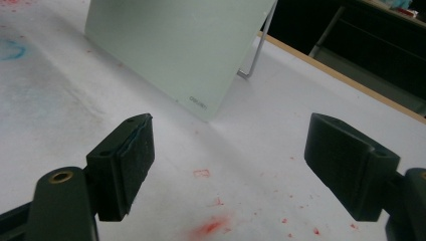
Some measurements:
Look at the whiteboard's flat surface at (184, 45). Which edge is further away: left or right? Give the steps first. Normal (right, down, forward): [-0.45, 0.21, -0.87]
Result: the left edge
